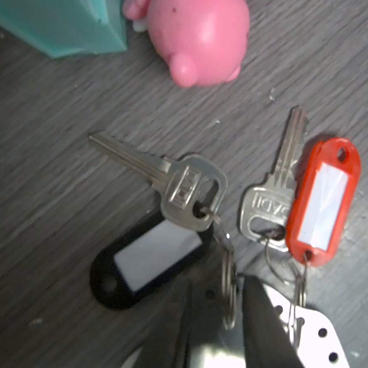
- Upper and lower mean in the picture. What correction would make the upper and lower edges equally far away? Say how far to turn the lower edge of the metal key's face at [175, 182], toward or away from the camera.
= Turn it away from the camera by 2 degrees
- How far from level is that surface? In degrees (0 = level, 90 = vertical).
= 7 degrees
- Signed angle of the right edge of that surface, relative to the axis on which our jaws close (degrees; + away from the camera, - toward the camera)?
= 7
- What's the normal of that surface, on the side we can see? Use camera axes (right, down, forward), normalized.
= x=0.02, y=-0.03, z=-1.00
